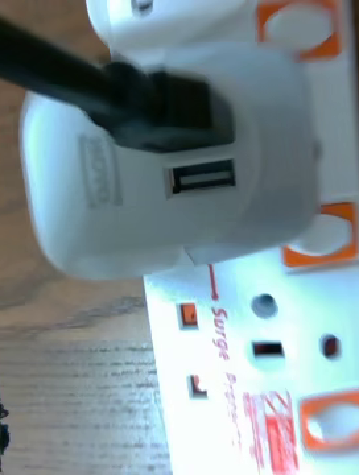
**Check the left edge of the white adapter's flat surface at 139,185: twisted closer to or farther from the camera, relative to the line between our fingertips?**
Farther

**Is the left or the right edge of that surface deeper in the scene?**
Left

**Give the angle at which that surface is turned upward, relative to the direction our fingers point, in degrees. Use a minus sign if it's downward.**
14

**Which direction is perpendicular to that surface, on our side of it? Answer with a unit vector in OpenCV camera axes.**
x=-0.25, y=0.17, z=-0.95

